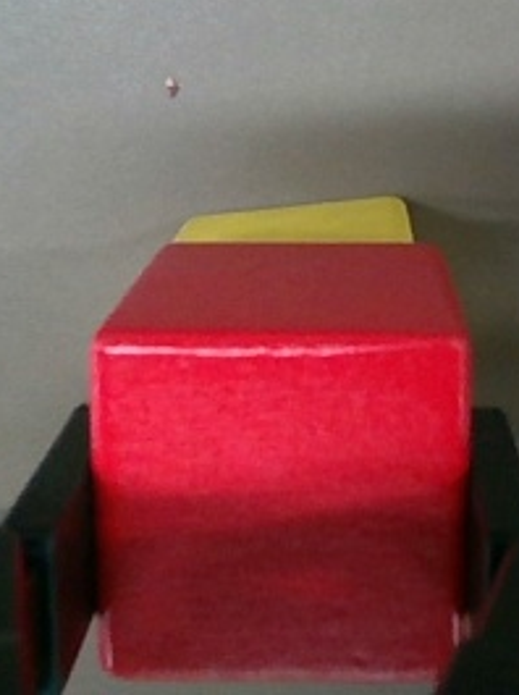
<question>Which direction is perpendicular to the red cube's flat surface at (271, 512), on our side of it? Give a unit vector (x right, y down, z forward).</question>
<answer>x=-0.07, y=0.35, z=-0.94</answer>
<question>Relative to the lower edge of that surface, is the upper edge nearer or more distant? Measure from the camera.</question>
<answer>Nearer.</answer>
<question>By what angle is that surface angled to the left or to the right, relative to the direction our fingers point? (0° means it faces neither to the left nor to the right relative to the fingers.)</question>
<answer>1° to the right.</answer>
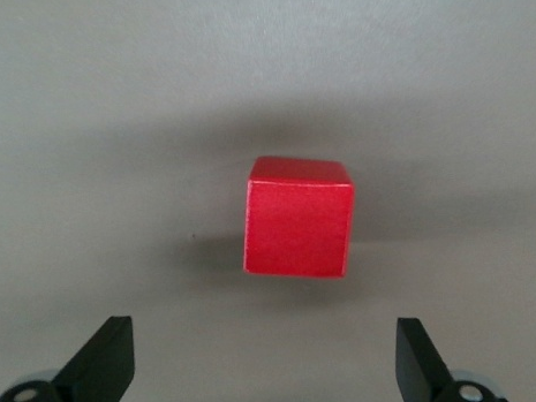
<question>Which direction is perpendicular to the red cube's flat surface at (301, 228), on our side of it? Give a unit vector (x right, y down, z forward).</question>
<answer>x=-0.06, y=0.31, z=-0.95</answer>
